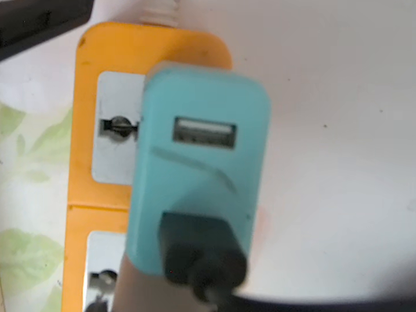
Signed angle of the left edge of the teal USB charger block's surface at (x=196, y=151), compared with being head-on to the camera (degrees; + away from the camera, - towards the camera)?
-4
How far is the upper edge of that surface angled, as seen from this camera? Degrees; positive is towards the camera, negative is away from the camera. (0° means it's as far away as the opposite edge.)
6
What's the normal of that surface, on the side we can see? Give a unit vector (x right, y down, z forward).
[0.09, 0.12, -0.99]
